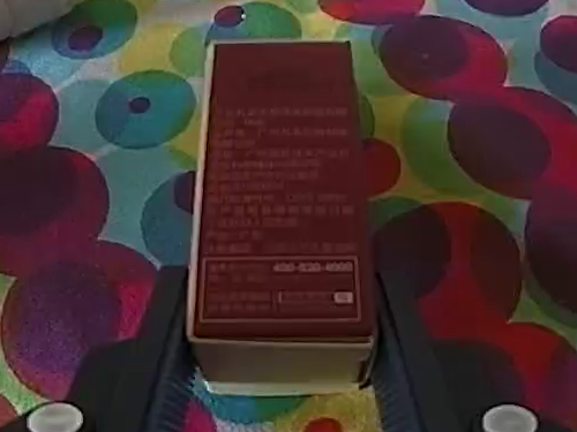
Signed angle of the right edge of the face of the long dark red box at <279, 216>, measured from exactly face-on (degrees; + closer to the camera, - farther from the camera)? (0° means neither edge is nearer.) 1
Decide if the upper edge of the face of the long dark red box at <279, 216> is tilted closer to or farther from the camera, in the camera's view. farther from the camera
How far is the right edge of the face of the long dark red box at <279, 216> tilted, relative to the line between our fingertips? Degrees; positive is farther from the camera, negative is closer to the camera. -2
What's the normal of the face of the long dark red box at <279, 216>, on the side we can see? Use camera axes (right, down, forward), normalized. [-0.01, -0.51, -0.86]
